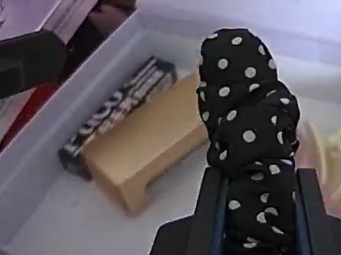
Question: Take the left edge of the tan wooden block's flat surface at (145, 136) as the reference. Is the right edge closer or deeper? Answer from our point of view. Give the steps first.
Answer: Normal (right, down, forward): (-0.19, -0.67, -0.71)
Result: Closer

